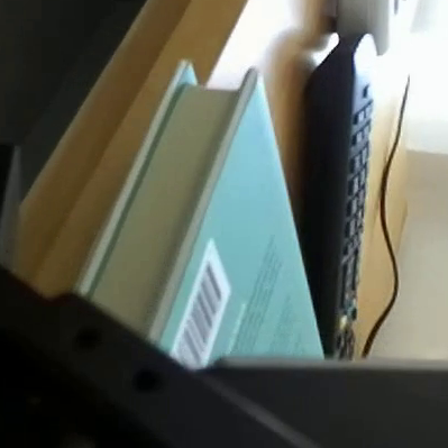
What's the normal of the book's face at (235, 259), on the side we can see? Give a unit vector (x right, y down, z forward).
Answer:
[0.94, 0.17, -0.30]
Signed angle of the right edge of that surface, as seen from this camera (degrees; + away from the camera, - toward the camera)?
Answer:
73
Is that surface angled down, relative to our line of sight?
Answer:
yep
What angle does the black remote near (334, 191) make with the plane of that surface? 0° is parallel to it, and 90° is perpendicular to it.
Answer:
3°
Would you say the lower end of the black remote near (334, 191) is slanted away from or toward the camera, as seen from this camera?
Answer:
away
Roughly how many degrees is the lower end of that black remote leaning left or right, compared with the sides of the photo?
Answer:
left by 2°
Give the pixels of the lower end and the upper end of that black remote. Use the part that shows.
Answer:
(329, 356) and (339, 33)
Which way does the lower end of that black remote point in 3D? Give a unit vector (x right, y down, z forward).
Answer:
[-0.03, 0.95, 0.30]
